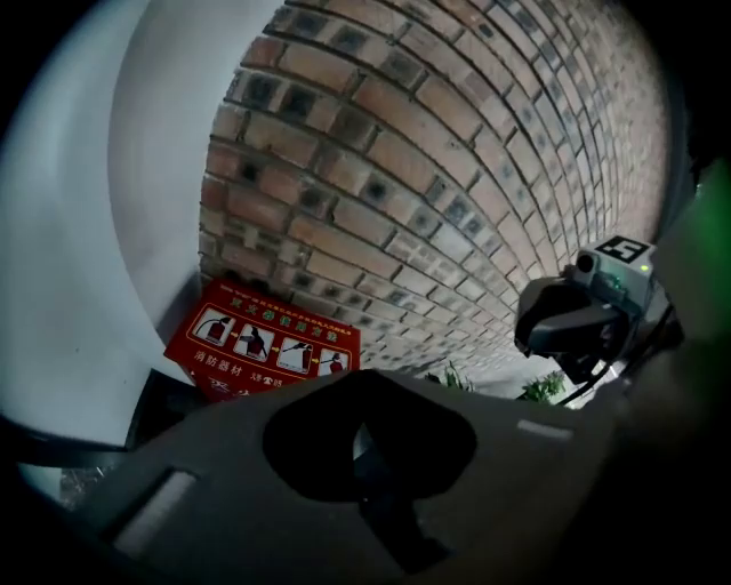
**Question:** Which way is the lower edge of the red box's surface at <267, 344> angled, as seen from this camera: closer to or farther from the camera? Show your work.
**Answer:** Normal (right, down, forward): [0.51, -0.59, -0.62]
Result: closer

